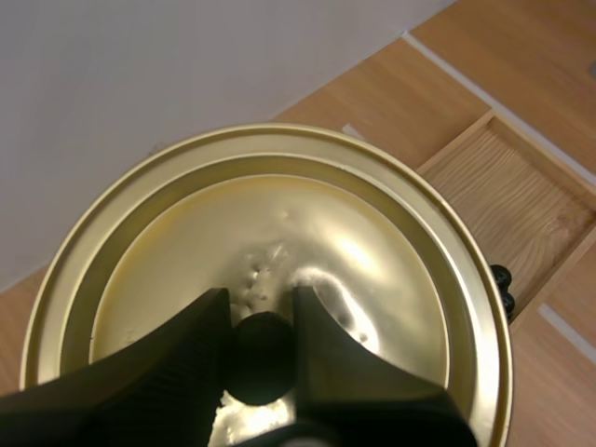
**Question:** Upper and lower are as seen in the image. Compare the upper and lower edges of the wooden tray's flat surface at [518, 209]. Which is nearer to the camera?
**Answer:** Lower.

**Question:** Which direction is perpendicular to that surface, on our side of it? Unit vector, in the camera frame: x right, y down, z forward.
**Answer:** [0.05, -0.39, -0.92]

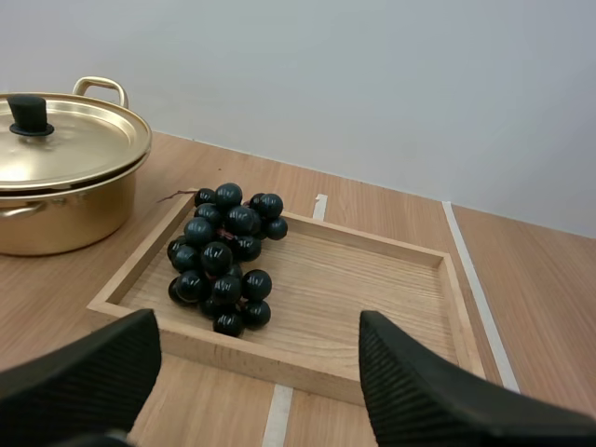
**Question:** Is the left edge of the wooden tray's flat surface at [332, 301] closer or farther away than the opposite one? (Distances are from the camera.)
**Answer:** Closer.

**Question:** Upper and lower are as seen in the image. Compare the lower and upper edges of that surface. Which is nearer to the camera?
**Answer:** Lower.

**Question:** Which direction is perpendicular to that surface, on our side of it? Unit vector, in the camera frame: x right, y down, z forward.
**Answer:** [0.18, -0.79, -0.58]

